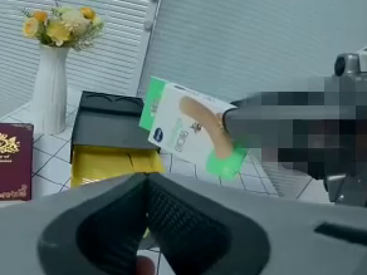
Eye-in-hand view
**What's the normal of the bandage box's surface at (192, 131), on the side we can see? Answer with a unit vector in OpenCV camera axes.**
(-0.32, 0.34, -0.88)

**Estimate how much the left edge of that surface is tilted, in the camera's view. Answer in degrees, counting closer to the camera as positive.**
-17

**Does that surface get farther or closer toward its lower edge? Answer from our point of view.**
Farther

